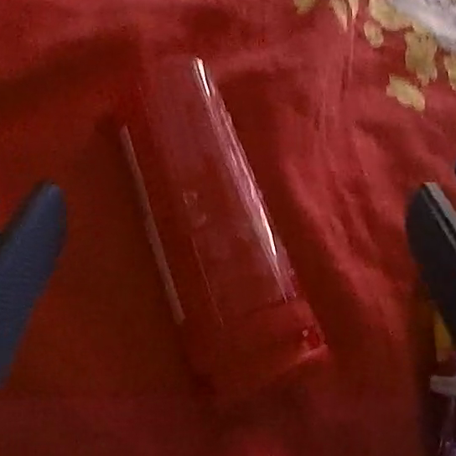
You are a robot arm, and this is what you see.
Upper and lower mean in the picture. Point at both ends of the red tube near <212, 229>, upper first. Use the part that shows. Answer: <157, 57> and <274, 396>
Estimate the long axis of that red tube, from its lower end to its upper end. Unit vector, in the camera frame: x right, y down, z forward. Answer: (-0.31, -0.89, 0.33)
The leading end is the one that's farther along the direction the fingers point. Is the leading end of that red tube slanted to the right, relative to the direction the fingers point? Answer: No.
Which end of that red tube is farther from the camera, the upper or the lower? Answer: Upper.
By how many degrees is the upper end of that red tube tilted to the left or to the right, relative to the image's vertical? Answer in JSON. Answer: {"direction": "left", "degrees": 19}
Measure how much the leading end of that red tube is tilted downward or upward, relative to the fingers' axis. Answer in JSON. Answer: {"direction": "up", "degrees": 35}
